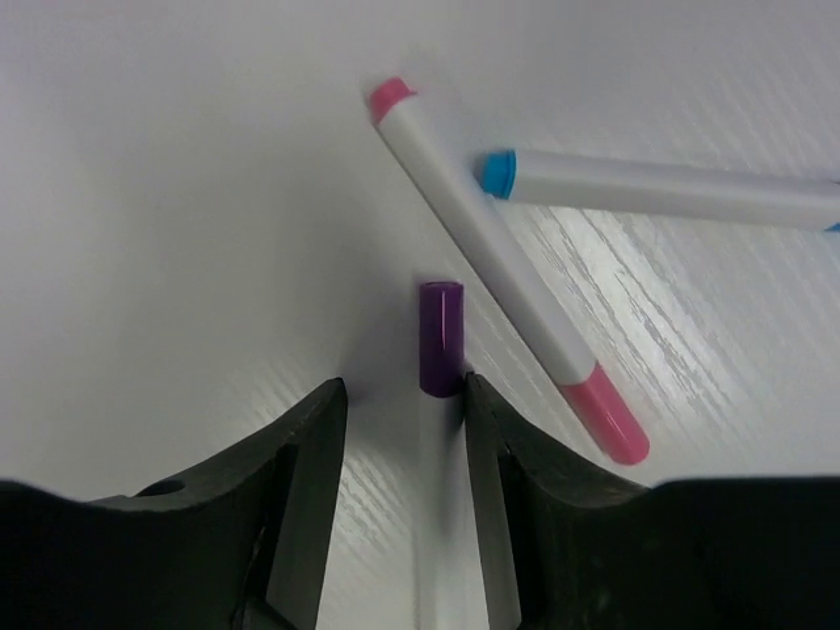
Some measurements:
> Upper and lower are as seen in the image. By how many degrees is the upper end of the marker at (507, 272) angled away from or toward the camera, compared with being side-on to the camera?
toward by 11 deg
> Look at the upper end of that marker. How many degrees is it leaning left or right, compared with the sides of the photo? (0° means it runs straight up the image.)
left by 35 deg
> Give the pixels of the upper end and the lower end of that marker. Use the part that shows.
(378, 87) and (637, 462)
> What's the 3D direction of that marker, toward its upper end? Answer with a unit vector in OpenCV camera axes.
(-0.58, -0.80, -0.13)
